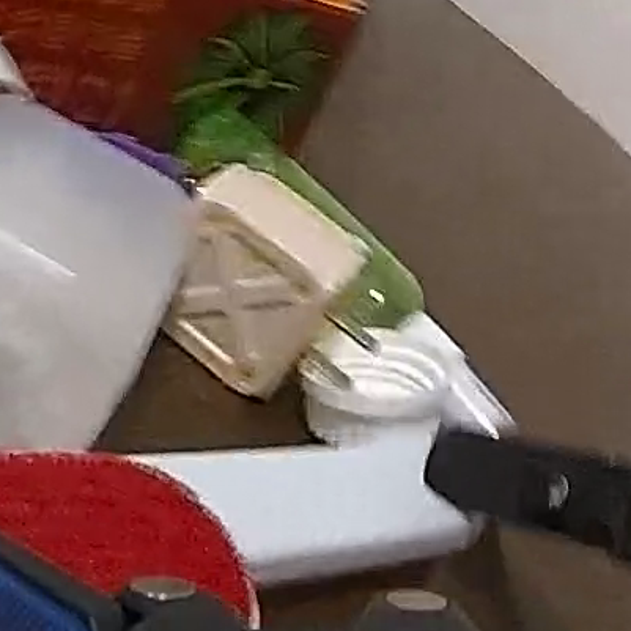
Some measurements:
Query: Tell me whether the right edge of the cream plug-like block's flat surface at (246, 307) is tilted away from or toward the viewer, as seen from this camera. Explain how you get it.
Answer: Normal (right, down, forward): x=-0.20, y=0.32, z=-0.93
Result: toward the viewer
